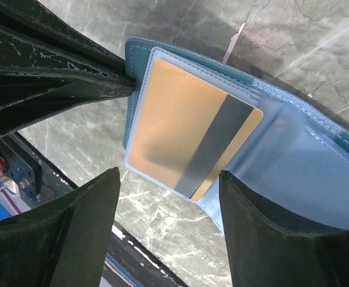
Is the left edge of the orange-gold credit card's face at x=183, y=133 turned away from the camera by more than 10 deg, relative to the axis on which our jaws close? yes
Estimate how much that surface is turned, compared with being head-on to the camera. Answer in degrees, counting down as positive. 37
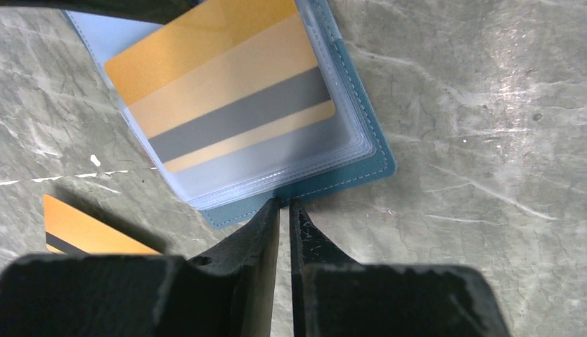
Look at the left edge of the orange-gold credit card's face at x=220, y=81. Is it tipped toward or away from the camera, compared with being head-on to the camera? away
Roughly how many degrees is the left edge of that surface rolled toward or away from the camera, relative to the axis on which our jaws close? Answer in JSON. {"direction": "away", "degrees": 9}
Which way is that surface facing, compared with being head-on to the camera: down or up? down
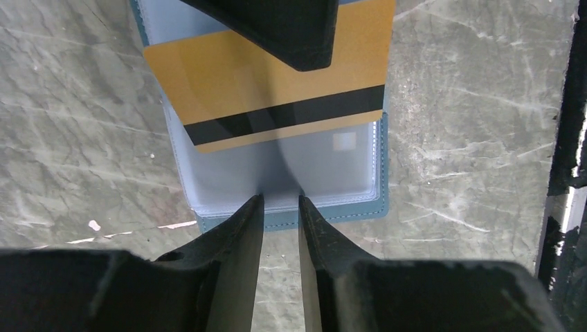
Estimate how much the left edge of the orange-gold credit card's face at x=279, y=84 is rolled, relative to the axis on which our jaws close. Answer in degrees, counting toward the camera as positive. 6
